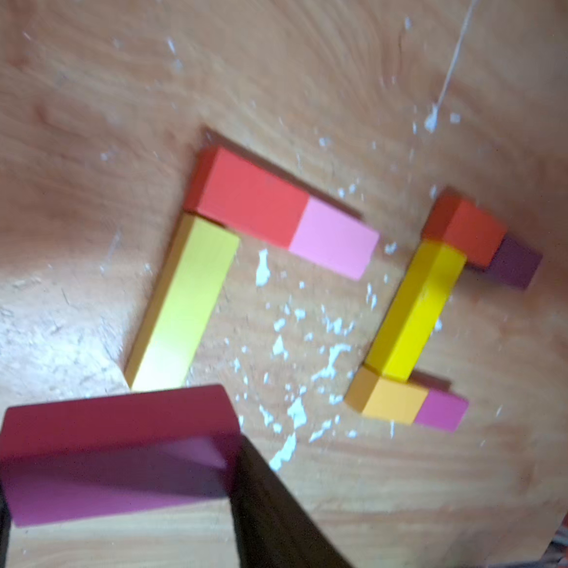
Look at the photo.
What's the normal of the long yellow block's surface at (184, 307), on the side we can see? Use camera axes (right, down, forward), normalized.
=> x=0.66, y=0.28, z=-0.70
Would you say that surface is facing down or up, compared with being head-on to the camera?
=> Down
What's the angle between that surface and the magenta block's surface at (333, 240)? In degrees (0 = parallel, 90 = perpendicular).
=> 3 deg
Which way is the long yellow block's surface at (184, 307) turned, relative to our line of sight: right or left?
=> Right
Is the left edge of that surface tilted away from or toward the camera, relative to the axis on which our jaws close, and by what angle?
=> Toward by 16 deg
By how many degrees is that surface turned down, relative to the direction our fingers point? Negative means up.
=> -12
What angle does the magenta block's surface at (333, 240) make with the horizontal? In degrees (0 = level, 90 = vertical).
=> 2 deg
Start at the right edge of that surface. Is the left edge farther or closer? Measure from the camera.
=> Closer
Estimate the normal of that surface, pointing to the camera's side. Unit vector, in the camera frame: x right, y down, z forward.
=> x=0.65, y=0.32, z=-0.69
